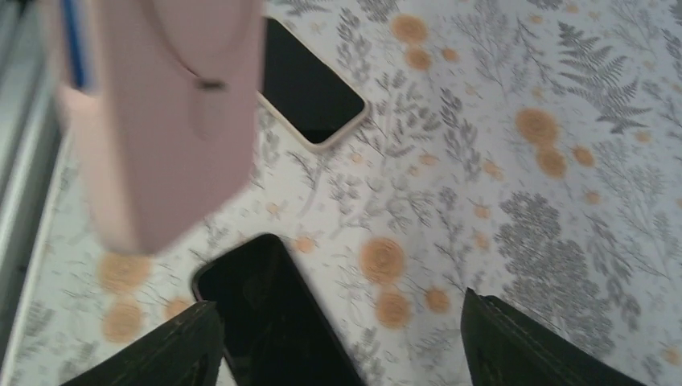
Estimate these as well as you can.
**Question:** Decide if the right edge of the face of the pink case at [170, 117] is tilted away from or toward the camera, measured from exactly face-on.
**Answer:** away from the camera

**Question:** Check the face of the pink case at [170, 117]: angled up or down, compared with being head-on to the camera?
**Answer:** down

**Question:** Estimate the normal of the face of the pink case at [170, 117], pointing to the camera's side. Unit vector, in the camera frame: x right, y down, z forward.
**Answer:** x=0.96, y=0.20, z=-0.22

